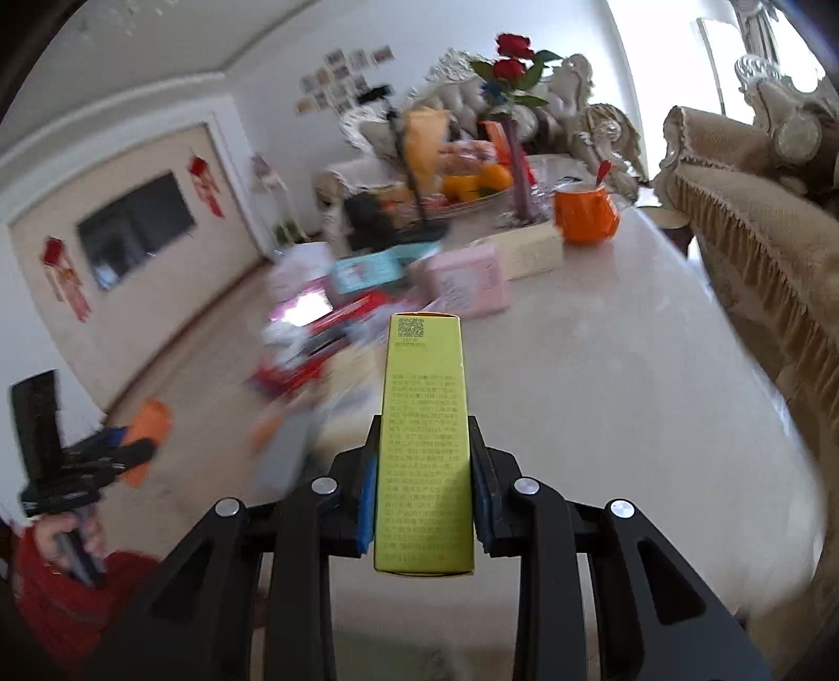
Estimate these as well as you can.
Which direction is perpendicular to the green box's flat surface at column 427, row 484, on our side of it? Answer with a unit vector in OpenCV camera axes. (-0.02, -0.61, -0.79)
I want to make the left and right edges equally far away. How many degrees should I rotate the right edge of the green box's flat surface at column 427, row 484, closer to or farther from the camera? 0°
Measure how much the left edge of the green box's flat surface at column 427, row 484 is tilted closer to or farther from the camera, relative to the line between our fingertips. 0°
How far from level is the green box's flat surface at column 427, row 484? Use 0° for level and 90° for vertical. 23°
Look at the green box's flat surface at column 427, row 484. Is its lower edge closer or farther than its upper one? Closer
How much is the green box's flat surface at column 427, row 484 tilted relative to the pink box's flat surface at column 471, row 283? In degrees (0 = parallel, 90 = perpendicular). 69°
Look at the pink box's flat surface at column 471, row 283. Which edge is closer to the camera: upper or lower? Upper
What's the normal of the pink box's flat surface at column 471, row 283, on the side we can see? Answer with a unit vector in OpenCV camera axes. (-0.12, 0.52, -0.85)
